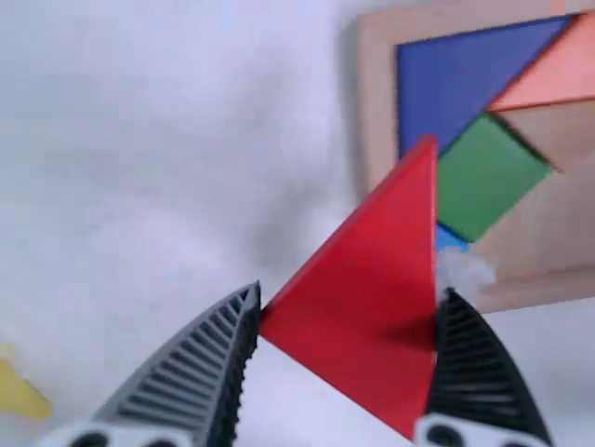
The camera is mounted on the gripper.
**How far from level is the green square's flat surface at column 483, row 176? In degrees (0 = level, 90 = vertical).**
1 degree

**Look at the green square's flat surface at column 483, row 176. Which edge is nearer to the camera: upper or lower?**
the upper edge

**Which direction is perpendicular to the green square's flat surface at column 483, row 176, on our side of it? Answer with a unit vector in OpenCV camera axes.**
[0.01, 0.50, -0.86]

